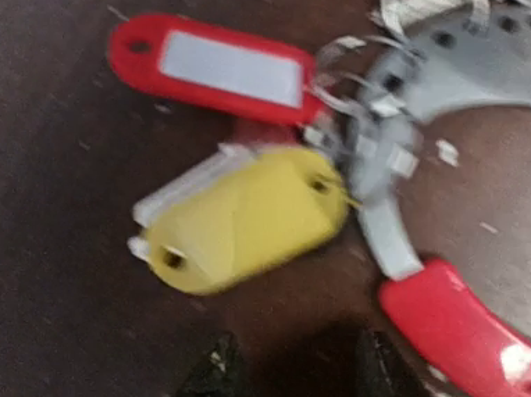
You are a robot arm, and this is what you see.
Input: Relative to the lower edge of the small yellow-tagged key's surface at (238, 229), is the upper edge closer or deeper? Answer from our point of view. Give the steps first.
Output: Normal (right, down, forward): (-0.26, 0.09, -0.96)
Result: closer
